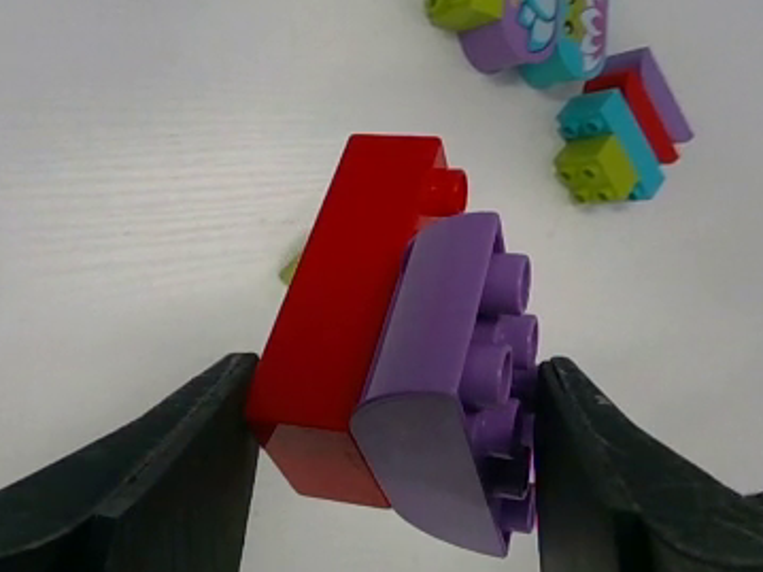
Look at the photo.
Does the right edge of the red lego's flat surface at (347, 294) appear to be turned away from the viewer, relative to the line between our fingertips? No.
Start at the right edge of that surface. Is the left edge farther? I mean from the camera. Yes.
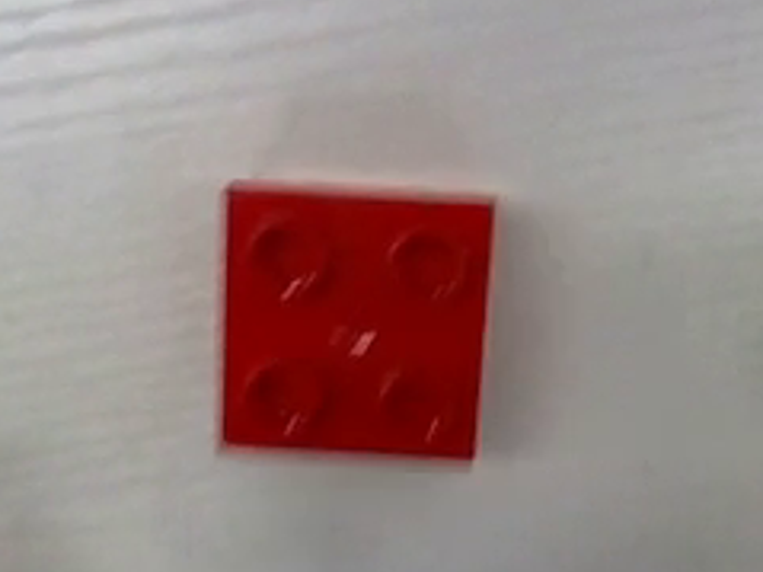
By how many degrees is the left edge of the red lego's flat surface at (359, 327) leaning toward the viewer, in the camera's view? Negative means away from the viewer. -2
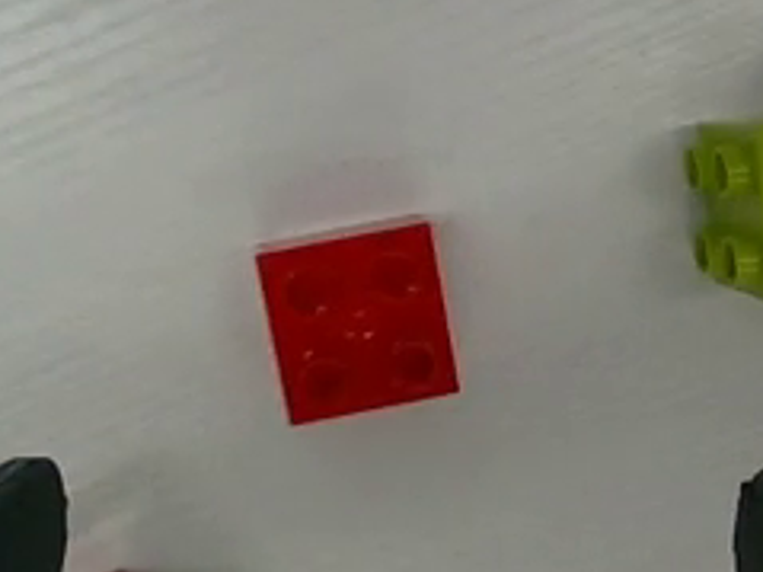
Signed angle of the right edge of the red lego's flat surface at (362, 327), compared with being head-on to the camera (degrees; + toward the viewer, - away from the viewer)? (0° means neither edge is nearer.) -4
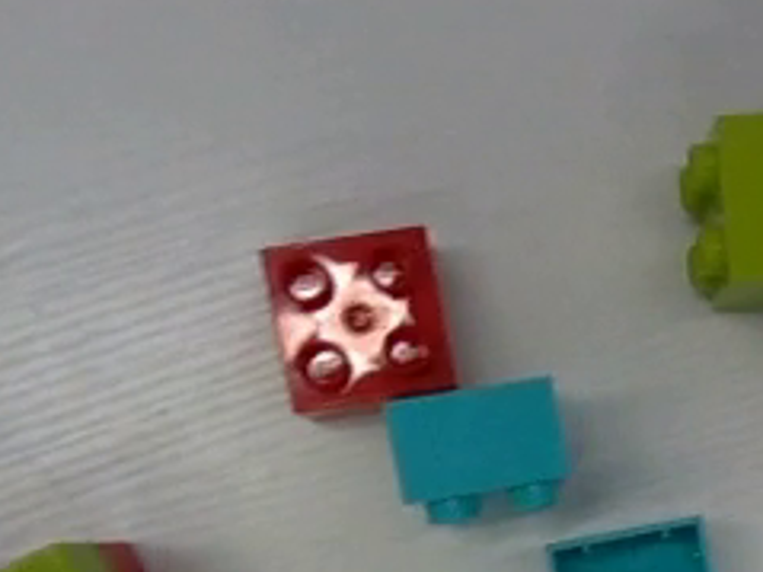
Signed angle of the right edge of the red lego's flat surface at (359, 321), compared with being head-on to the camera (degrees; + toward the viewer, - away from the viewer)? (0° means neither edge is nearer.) 5
